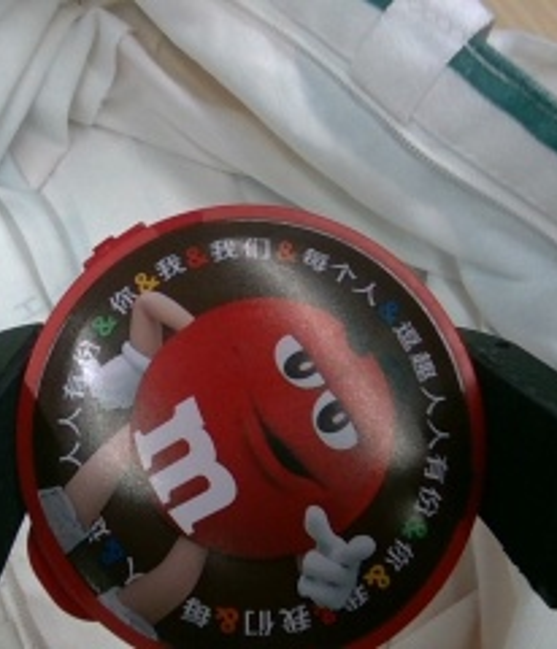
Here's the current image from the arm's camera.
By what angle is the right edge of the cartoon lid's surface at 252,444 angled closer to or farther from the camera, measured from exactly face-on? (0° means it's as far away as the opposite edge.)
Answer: Farther by 6°
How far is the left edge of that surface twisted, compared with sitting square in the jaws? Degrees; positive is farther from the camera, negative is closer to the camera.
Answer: 0
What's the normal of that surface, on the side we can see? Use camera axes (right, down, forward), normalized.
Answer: (0.15, -0.07, -0.99)
